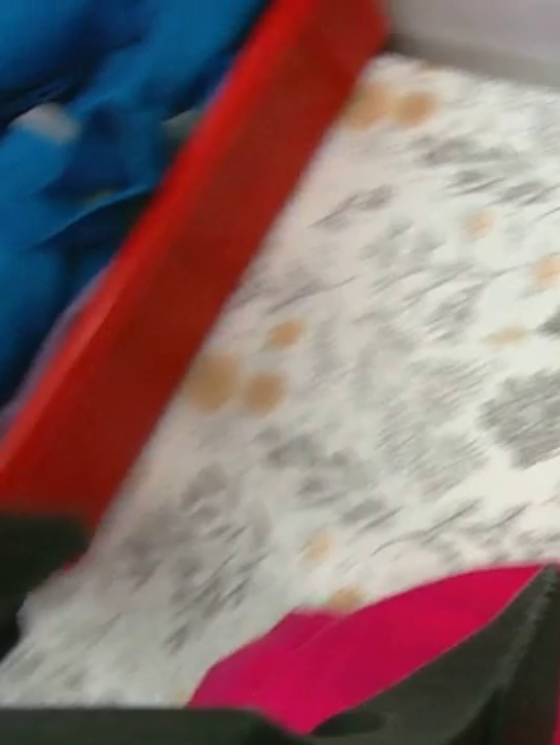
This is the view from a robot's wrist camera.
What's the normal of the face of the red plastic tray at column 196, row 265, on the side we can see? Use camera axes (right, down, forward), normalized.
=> [0.75, 0.37, -0.55]
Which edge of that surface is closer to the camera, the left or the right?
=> left
